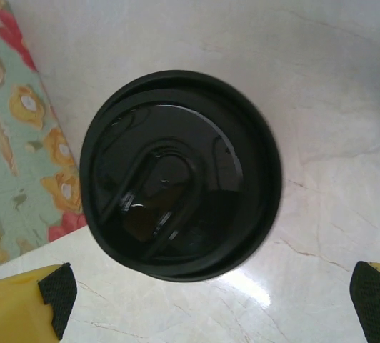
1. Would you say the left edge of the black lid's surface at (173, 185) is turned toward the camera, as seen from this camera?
No.
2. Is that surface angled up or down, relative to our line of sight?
Down.
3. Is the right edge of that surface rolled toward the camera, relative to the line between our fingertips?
Yes.
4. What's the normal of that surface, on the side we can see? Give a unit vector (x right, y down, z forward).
[-0.27, 0.10, -0.96]
